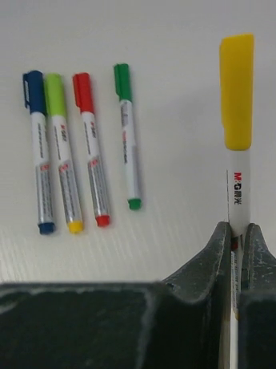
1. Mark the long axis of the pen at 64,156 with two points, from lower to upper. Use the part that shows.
76,233 and 51,73
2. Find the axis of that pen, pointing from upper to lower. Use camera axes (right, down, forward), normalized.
[0.19, 0.92, -0.35]
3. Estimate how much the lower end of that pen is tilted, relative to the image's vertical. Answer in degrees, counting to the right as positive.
9
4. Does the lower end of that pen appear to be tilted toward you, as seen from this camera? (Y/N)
Y
